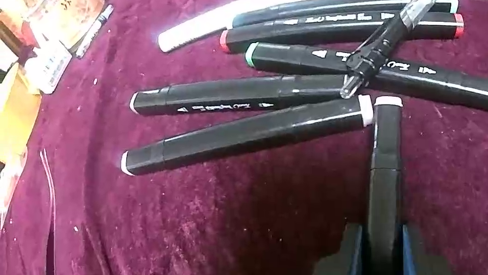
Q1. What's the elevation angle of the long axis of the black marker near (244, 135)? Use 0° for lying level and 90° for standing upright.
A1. 2 degrees.

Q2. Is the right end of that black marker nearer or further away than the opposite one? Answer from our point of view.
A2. Nearer.

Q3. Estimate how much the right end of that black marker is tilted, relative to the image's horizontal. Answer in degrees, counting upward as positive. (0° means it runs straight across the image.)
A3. 14

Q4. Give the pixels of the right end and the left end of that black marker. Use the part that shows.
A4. (372, 108) and (120, 168)

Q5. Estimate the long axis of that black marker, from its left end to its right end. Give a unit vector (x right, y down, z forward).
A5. (0.90, -0.20, -0.38)

